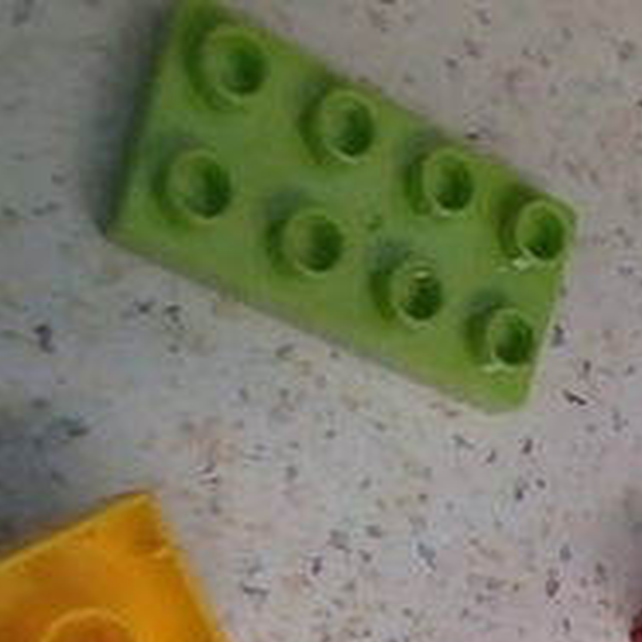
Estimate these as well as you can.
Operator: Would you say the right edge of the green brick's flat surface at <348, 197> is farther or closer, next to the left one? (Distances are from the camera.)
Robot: farther
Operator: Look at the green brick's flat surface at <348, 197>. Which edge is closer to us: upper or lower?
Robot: lower
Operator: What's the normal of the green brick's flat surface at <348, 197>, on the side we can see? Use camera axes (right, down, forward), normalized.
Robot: [0.37, -0.13, -0.92]
